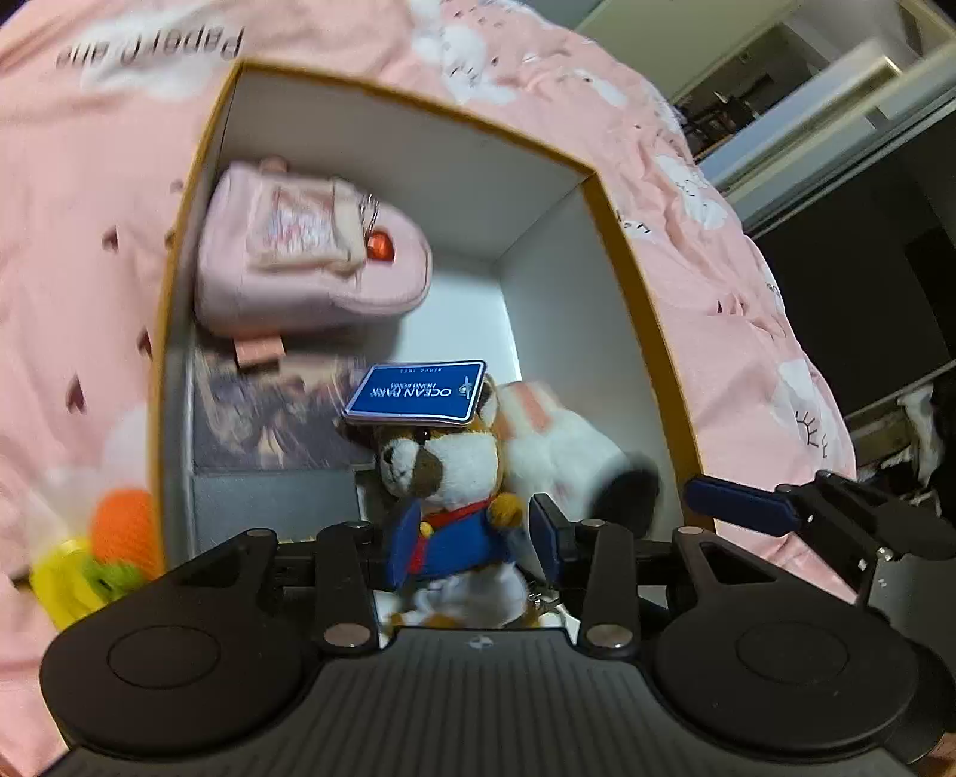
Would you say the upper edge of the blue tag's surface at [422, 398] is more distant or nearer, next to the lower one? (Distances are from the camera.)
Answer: more distant
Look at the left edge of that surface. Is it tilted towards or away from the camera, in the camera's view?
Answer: away
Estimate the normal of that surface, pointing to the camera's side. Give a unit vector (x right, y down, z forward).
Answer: (-0.21, -0.67, -0.71)
